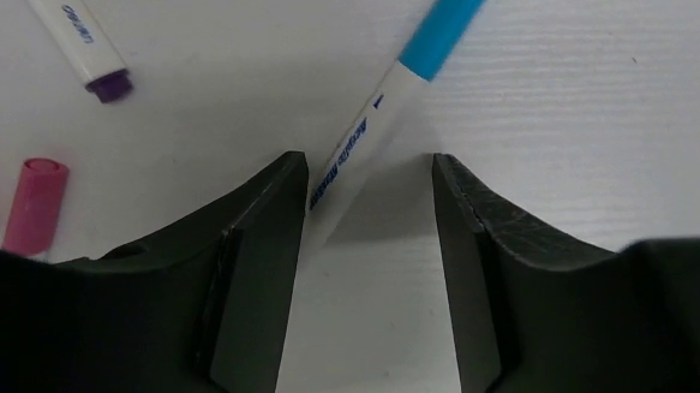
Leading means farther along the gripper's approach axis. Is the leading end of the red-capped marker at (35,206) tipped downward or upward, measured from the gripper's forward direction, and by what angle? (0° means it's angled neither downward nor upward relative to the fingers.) up by 45°
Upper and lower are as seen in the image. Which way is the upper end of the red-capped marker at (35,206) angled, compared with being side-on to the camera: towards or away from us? towards
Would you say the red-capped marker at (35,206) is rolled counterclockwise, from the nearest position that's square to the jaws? no
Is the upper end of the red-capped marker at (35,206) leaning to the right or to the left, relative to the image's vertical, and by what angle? right by 16°
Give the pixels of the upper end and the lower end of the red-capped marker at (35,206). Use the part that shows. (49,159) and (21,257)
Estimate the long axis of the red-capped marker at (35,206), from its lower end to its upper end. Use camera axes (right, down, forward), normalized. [0.32, -0.90, -0.30]
